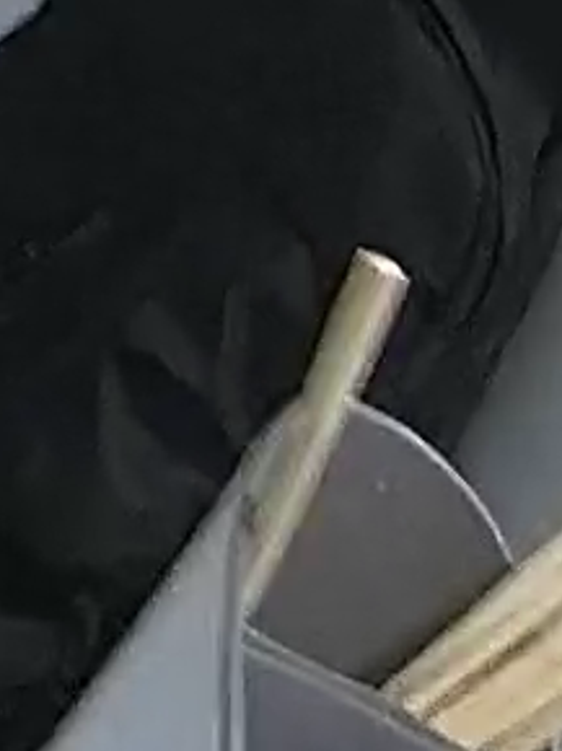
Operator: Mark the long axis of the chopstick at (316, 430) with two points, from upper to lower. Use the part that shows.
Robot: (383, 255) and (241, 602)
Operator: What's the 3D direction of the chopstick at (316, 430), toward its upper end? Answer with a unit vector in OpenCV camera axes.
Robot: x=0.39, y=-0.86, z=-0.33
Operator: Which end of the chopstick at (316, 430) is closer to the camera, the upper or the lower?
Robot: the upper end
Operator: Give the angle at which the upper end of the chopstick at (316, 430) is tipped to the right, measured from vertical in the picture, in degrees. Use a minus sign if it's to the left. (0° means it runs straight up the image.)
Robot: 22
